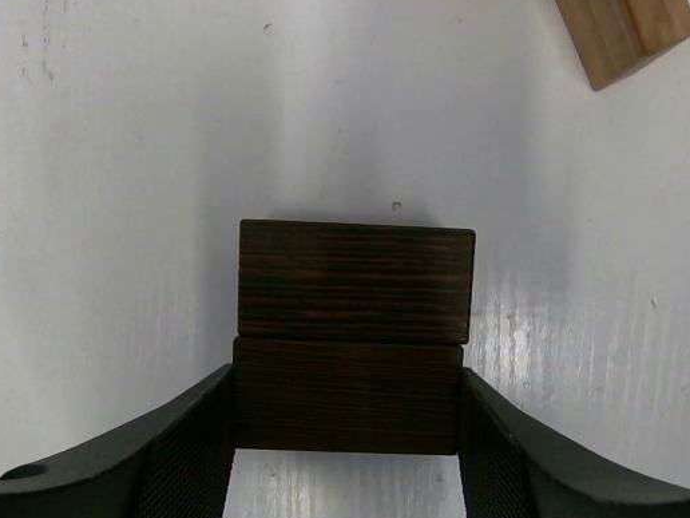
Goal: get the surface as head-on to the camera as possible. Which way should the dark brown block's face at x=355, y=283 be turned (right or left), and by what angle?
turn it right by 1°
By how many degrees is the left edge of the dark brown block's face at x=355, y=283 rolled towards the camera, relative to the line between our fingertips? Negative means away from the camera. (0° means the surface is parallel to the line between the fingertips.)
1
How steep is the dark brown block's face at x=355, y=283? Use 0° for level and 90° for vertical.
2°
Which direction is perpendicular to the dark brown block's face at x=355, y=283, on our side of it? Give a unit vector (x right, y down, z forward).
x=-0.03, y=-0.01, z=-1.00
